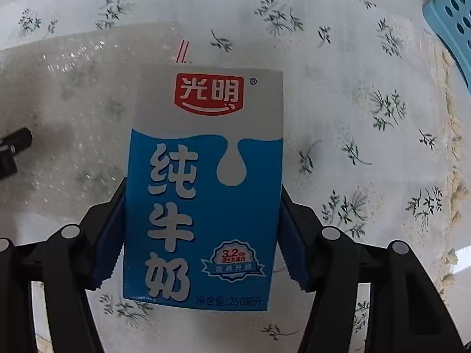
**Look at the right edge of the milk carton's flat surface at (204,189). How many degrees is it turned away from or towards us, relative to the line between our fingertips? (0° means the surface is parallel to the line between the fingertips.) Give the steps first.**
Normal (right, down, forward): (0.09, -0.01, -1.00)
Line between the fingertips: (0.99, -0.01, 0.13)
Result: 2 degrees towards us

